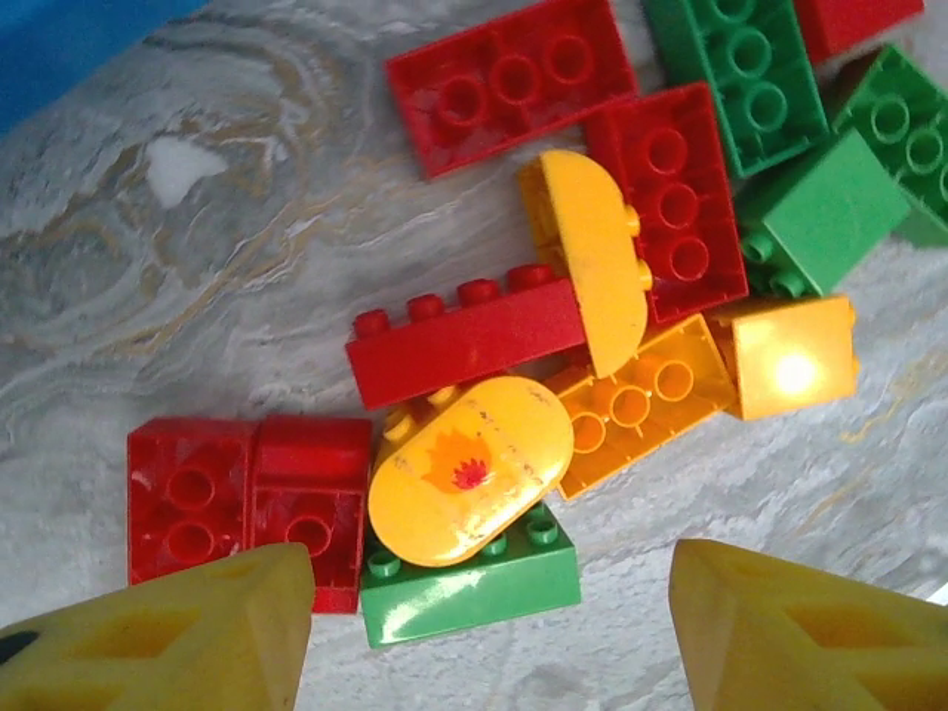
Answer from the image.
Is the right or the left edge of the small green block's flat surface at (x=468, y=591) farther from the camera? the right edge
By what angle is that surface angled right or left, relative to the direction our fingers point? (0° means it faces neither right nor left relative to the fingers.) right by 10 deg
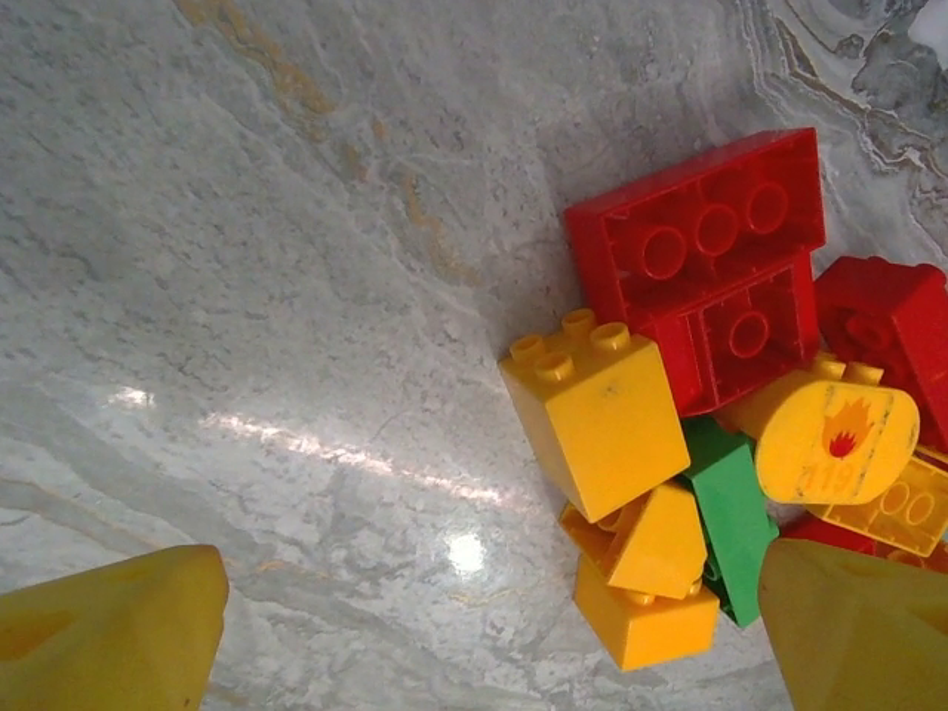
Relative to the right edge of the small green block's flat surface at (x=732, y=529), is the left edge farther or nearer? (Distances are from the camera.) nearer
